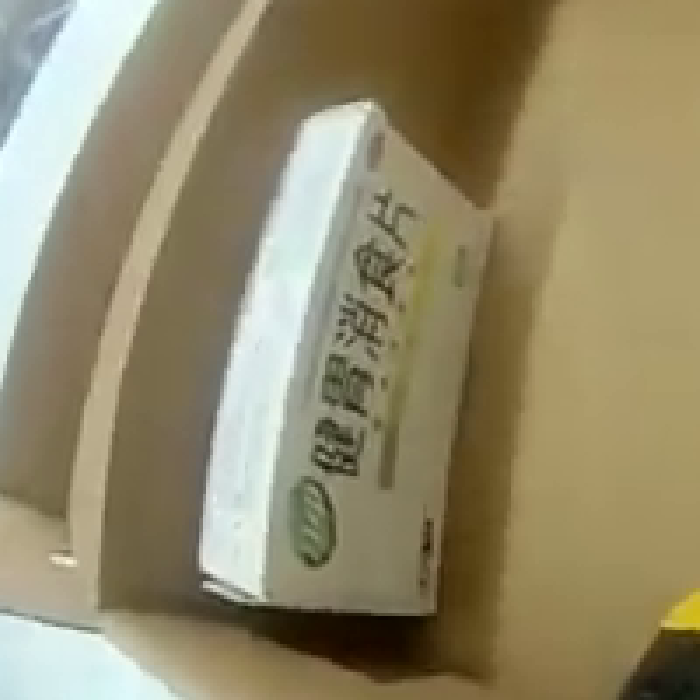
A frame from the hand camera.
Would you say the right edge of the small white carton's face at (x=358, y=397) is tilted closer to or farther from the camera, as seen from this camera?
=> Farther.
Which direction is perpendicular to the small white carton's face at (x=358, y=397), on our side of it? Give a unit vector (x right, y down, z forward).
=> x=0.70, y=0.03, z=-0.71
